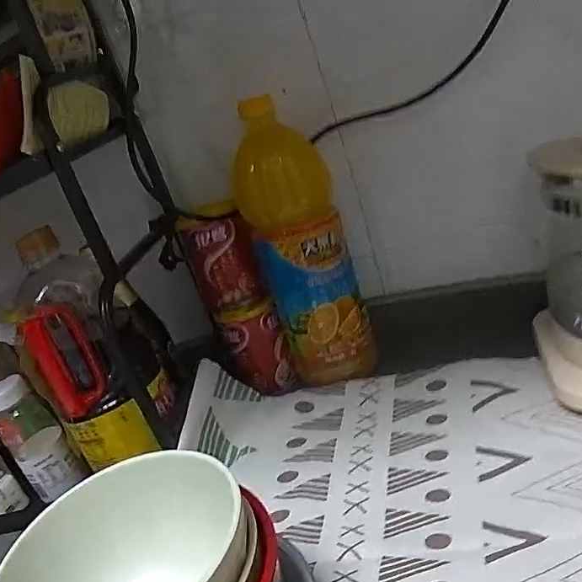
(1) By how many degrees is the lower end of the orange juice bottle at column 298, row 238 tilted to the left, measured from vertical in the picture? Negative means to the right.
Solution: -18
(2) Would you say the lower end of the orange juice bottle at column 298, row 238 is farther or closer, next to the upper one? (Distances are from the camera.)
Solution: farther
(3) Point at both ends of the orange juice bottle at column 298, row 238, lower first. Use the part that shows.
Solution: column 344, row 381 and column 250, row 97
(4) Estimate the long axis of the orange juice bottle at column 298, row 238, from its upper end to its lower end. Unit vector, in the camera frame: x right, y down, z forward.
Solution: (0.31, 0.91, 0.26)
